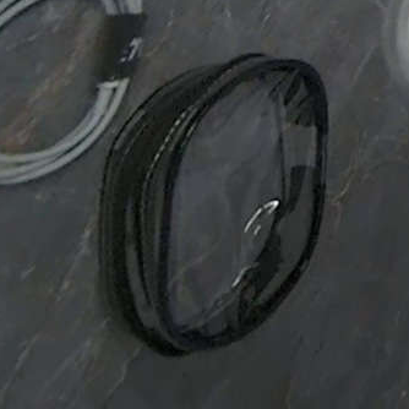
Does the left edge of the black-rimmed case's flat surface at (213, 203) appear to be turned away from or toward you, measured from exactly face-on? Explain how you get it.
Normal (right, down, forward): (0.57, 0.23, -0.79)
Result: Toward.
